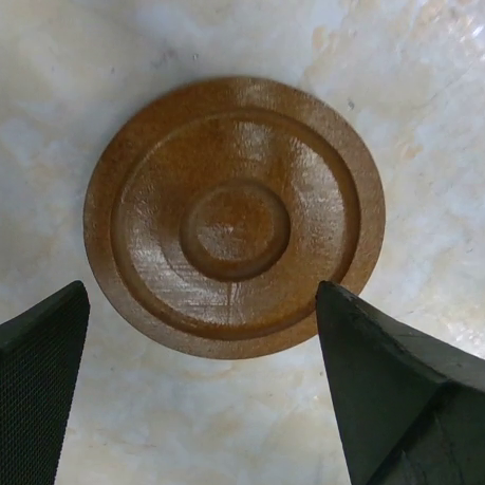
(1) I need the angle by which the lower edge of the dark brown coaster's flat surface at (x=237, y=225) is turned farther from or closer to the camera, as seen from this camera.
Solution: farther by 21°
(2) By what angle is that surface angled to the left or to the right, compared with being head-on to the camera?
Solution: right by 3°
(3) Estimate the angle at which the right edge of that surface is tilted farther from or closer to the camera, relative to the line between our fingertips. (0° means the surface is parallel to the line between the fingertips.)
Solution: closer by 1°
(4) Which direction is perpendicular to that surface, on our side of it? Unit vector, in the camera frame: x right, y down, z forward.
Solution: [0.06, 0.39, -0.92]
